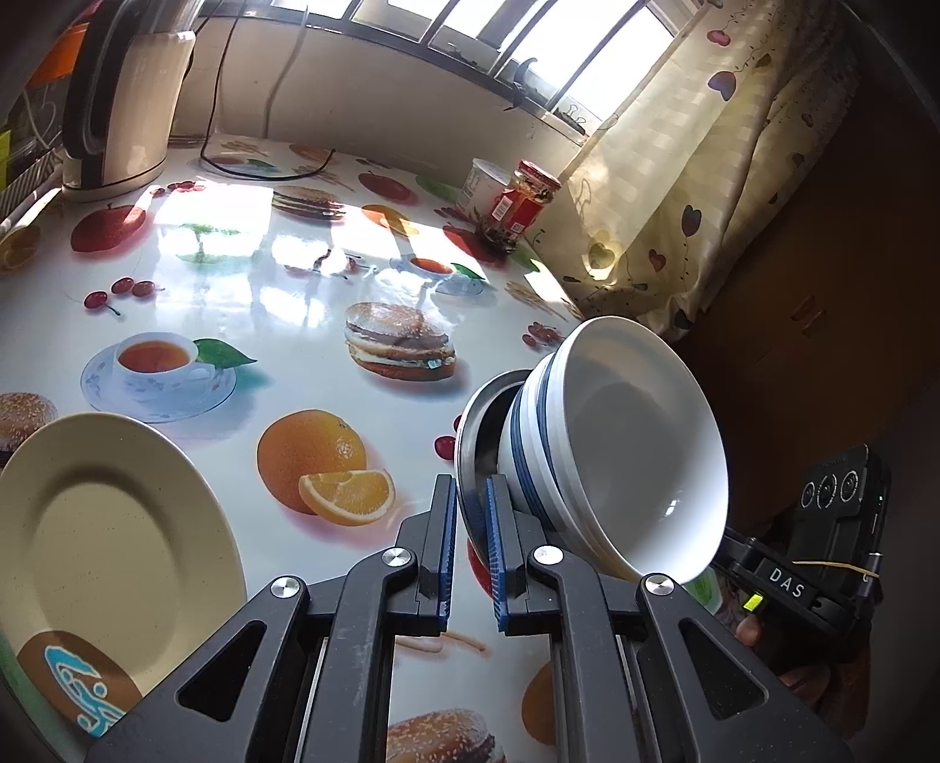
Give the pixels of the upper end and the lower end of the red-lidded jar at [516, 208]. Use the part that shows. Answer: [543, 169] and [489, 248]
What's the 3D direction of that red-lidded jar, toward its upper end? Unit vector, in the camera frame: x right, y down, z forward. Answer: (0.48, -0.59, -0.65)
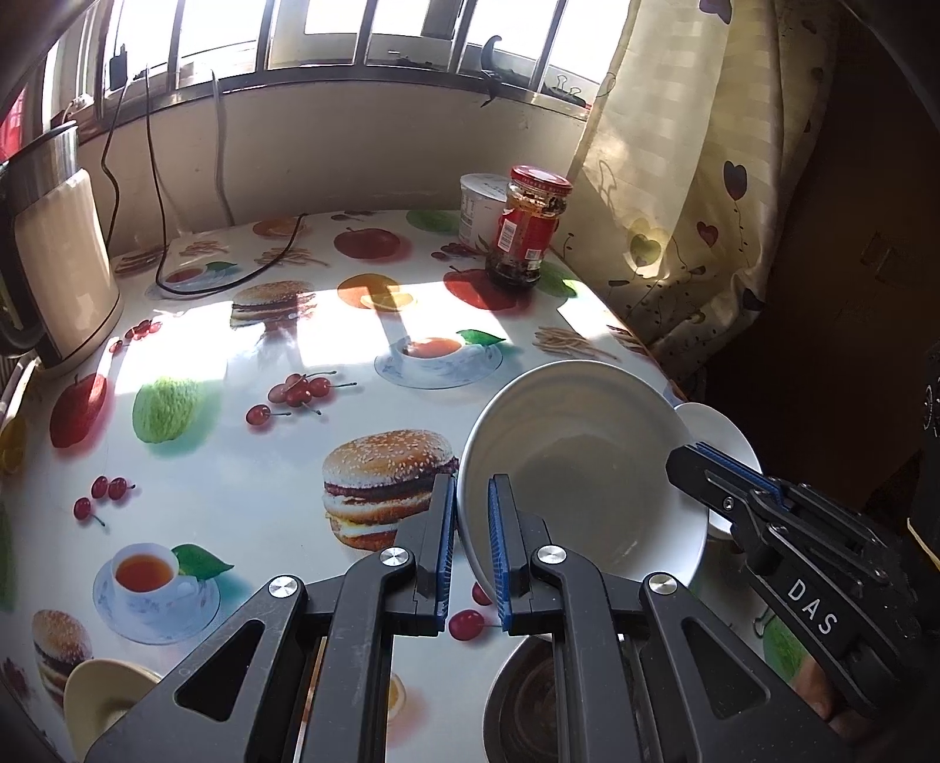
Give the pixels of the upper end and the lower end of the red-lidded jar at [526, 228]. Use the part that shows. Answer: [545, 170] and [507, 287]
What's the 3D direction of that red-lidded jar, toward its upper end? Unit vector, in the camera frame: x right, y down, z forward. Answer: (0.21, -0.67, -0.72)
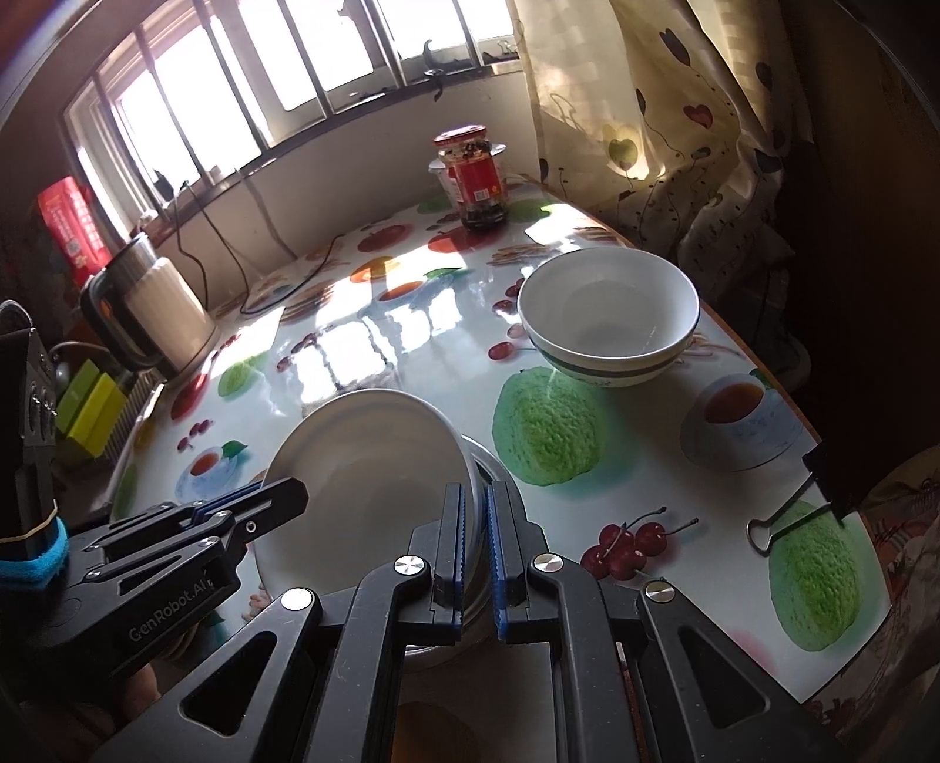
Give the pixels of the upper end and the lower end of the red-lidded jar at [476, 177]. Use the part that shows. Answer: [459, 127] and [492, 227]
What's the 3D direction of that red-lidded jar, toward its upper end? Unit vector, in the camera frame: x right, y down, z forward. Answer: (-0.29, -0.66, -0.70)
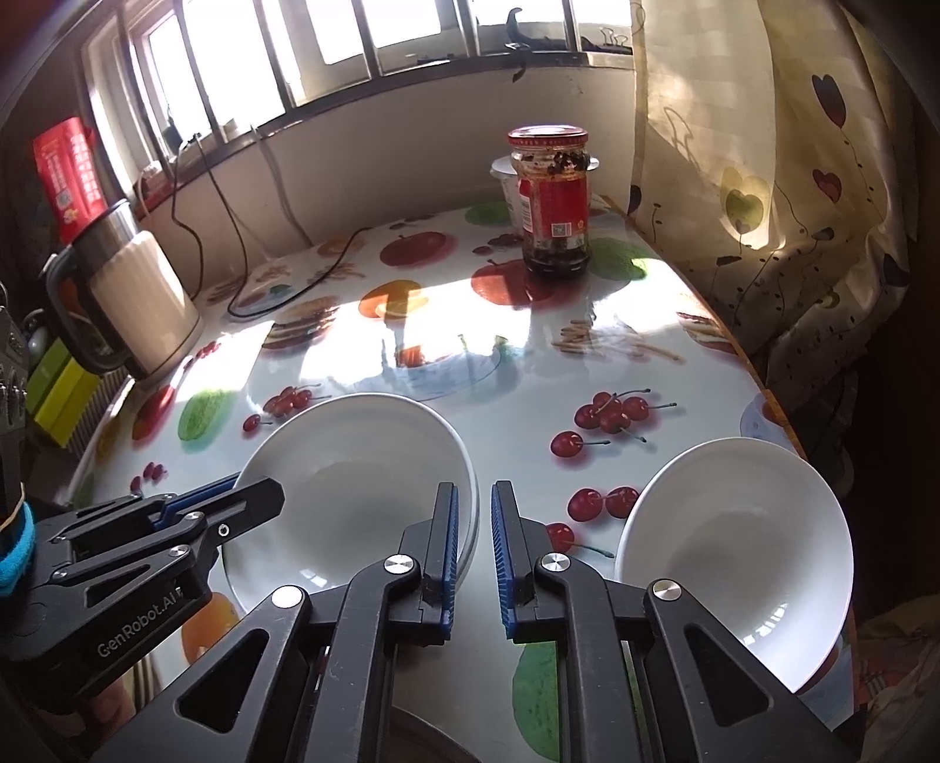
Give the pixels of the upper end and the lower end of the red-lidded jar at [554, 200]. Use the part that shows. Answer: [553, 125] and [553, 276]
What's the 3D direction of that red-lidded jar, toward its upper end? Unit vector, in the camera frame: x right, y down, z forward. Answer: (-0.11, -0.68, -0.72)
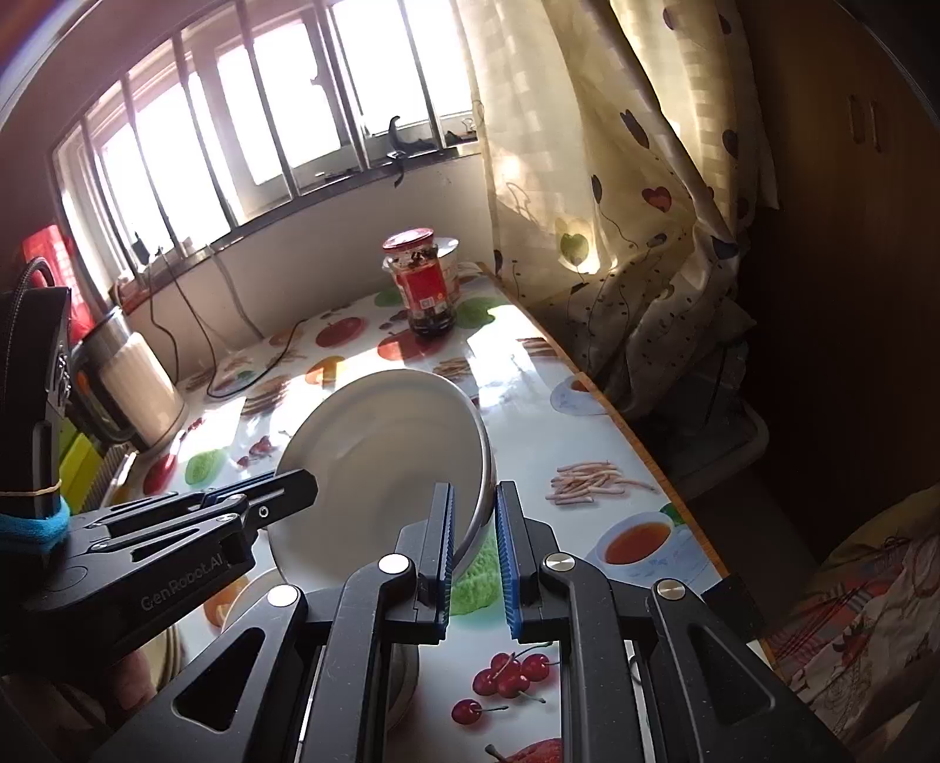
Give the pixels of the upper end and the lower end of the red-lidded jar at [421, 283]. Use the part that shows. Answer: [405, 231] and [437, 336]
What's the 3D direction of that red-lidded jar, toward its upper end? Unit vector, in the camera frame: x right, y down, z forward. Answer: (-0.21, -0.77, -0.60)
